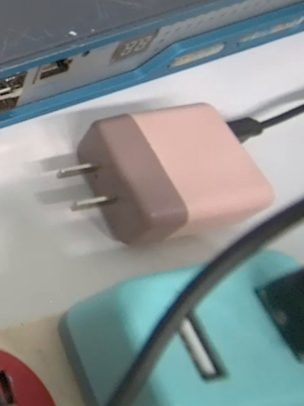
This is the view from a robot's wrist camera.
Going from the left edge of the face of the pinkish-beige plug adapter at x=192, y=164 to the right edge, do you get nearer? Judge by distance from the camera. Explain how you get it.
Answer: Normal (right, down, forward): x=0.43, y=-0.39, z=-0.81
Result: No.
